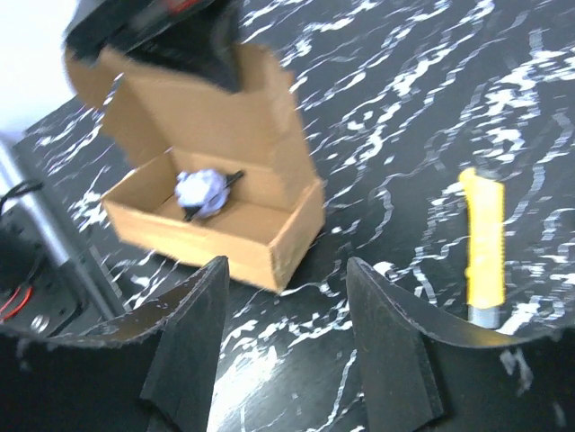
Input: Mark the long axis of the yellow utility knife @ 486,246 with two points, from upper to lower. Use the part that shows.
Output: 488,167 and 483,327
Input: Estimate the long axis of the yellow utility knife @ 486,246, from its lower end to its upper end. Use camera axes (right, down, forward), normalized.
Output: x=0.26, y=-0.87, z=0.42
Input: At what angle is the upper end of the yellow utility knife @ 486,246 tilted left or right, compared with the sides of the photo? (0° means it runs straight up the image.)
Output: 2 degrees right
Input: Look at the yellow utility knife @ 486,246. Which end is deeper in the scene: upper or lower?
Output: upper
